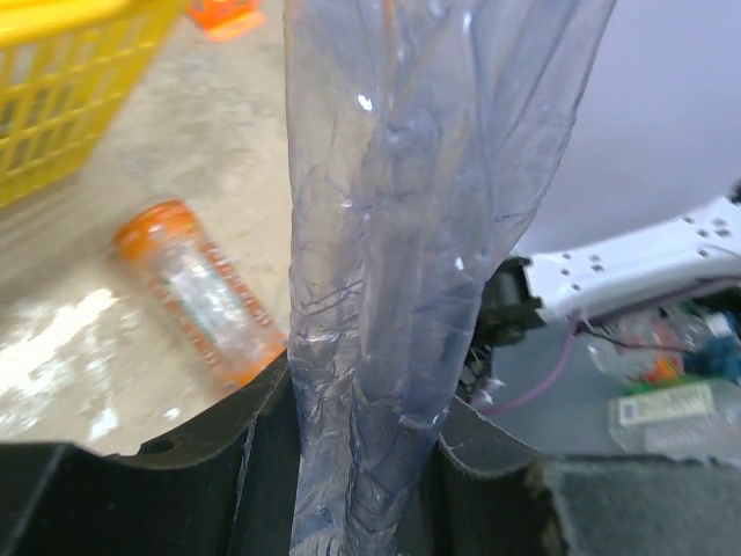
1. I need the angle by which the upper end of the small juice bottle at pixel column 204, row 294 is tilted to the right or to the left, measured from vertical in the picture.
40 degrees left.
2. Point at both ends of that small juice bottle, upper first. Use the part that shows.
column 138, row 214 and column 266, row 368
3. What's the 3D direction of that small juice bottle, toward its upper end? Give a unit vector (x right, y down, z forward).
x=-0.60, y=-0.79, z=-0.13
